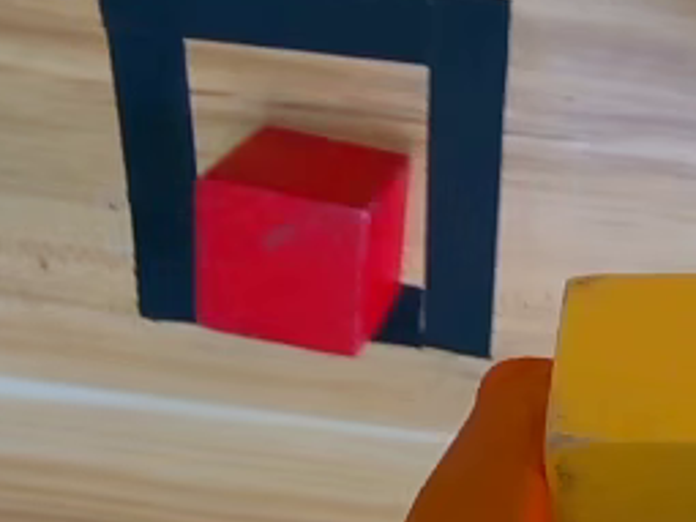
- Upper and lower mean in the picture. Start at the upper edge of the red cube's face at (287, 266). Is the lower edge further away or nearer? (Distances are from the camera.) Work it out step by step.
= Normal (right, down, forward): [-0.30, 0.40, -0.86]
Result: Further away
